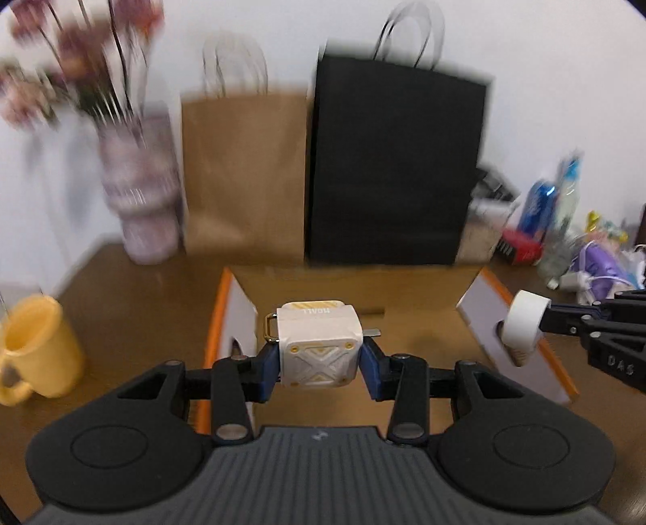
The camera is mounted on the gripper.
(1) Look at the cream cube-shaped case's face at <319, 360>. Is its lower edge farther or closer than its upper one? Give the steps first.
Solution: Normal (right, down, forward): [0.14, 0.33, -0.93]
Result: Farther.
